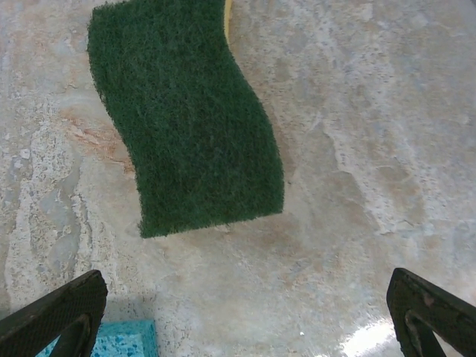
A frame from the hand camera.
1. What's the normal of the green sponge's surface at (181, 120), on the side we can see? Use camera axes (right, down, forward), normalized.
[-0.14, 0.01, -0.99]
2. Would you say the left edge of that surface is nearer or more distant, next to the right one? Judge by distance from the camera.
More distant.
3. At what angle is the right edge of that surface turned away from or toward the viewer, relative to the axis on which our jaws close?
7° toward the viewer.
